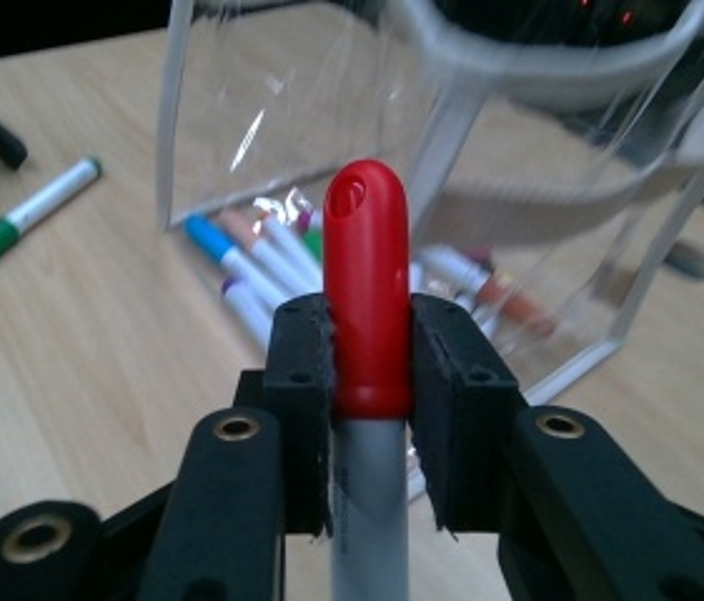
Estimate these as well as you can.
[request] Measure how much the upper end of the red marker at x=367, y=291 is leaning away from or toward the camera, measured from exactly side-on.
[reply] away by 8 deg
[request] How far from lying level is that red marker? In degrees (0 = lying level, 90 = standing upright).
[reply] 36 deg
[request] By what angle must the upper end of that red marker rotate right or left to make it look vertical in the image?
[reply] turn it right by 3 deg
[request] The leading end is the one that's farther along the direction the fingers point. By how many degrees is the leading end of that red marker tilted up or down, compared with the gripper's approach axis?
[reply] up by 65 deg
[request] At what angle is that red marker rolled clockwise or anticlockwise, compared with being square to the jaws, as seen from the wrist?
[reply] anticlockwise by 3 deg
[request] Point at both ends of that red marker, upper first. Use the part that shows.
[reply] x=361, y=161 and x=374, y=420
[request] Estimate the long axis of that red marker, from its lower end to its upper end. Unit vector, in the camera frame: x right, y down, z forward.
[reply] (-0.05, -0.99, 0.12)
